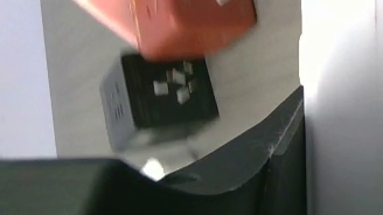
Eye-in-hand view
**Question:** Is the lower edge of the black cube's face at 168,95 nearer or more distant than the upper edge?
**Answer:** Nearer.

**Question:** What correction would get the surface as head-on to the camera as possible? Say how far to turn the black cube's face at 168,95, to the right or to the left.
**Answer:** Turn it left by 16 deg.

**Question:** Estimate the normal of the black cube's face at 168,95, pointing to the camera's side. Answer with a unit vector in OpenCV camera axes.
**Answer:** [0.31, -0.19, -0.93]

